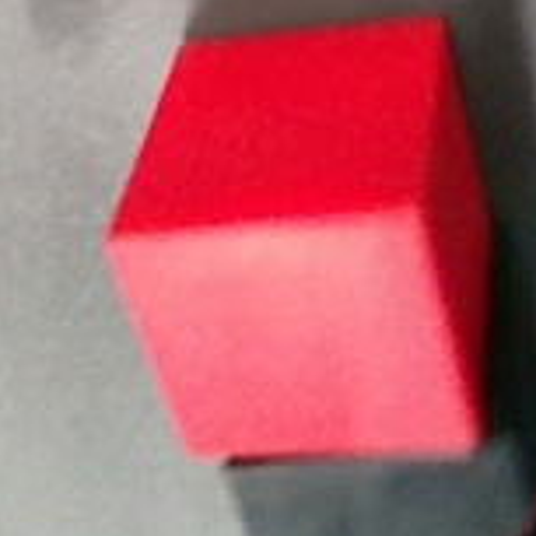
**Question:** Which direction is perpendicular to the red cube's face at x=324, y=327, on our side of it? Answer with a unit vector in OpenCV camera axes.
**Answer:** x=-0.13, y=0.64, z=-0.76

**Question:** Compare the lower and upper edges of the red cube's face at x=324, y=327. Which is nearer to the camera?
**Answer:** upper

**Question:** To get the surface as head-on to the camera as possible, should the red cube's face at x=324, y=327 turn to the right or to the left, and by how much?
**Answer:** turn it right by 7 degrees

